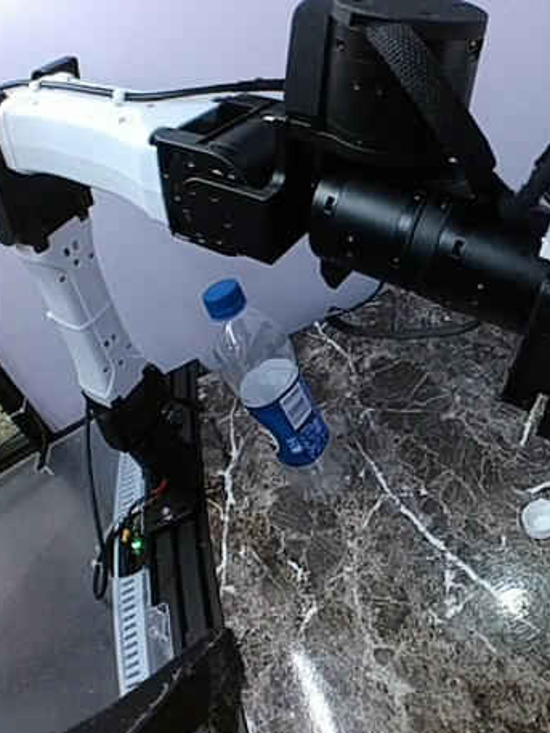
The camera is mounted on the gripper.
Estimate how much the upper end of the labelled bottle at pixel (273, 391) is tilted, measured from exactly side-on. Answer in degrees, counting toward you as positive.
32
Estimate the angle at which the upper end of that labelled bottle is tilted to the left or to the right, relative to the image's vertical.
29 degrees left
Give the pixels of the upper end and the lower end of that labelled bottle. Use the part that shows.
(216, 283) and (335, 497)
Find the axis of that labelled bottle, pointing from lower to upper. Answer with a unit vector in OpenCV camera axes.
(-0.42, -0.78, -0.47)
